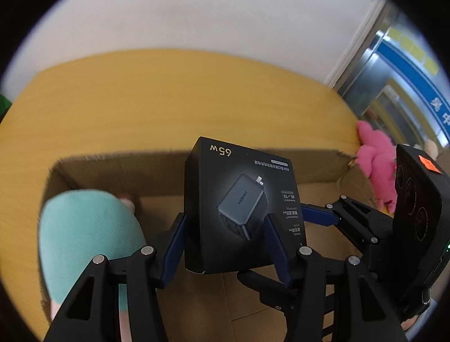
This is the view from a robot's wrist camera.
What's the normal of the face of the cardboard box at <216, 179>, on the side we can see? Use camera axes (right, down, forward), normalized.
[0.46, -0.37, -0.81]
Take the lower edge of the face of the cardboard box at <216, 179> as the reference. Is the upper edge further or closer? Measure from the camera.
Further
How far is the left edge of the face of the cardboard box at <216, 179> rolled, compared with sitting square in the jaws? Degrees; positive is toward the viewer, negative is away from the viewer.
27
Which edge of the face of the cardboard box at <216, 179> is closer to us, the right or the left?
Left
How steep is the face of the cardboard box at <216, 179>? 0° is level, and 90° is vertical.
14°
